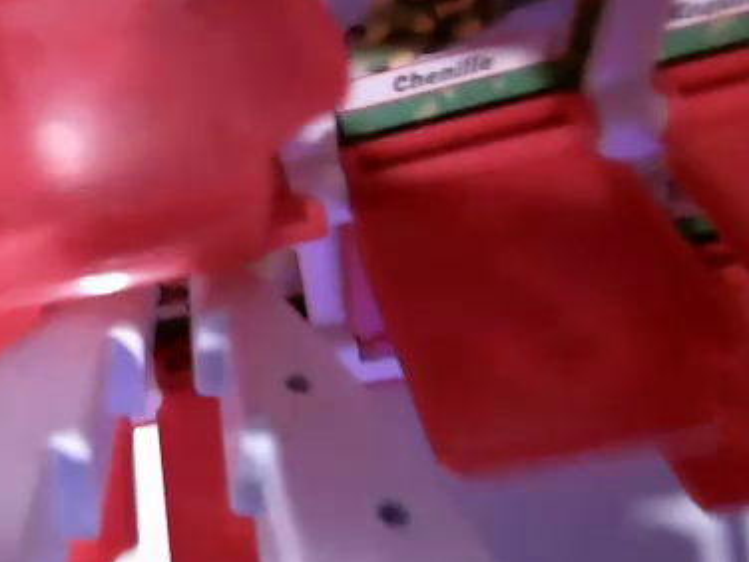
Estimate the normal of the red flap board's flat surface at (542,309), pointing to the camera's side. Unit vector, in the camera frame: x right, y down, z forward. (0.01, -0.54, -0.84)
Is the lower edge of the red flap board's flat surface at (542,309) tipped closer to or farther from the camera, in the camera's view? Closer.
